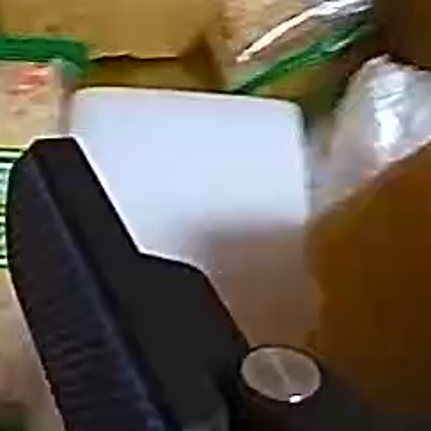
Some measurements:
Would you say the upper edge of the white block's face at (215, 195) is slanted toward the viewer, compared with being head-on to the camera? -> No.
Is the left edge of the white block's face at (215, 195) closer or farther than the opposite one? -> Closer.
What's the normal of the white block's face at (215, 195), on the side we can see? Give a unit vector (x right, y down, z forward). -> [0.22, -0.53, -0.82]
